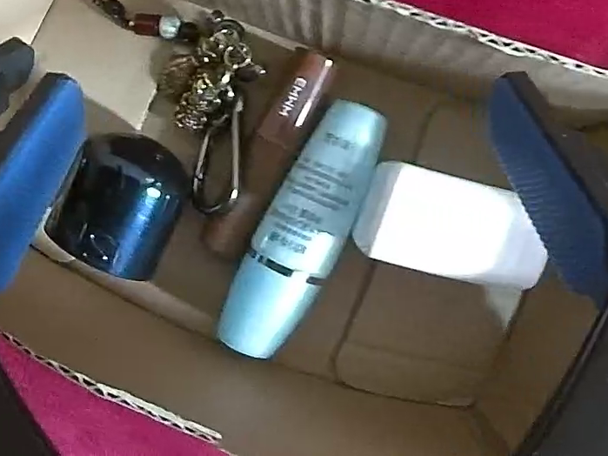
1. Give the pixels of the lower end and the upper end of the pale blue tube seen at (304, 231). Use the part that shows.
(240, 353) and (362, 104)
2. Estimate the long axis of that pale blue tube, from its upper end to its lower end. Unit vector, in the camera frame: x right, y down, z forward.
[-0.41, 0.91, 0.07]
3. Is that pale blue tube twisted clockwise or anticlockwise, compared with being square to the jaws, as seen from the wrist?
Clockwise
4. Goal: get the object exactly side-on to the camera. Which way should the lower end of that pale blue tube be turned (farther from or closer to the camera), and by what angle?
Turn it closer to the camera by 5°
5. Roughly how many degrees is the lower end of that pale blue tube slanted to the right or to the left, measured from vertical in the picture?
Left by 26°
